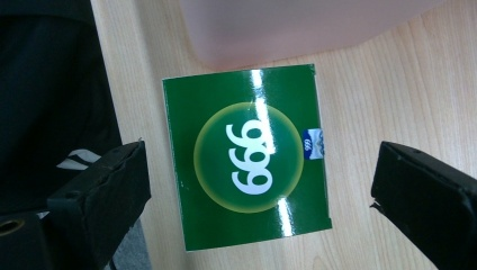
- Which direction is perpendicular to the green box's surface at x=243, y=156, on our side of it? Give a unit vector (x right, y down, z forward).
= [0.07, 0.01, -1.00]
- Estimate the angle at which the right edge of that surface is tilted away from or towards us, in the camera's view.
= Away from us by 5 degrees
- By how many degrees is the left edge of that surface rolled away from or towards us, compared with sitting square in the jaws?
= Towards us by 3 degrees
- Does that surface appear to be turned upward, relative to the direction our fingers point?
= Yes
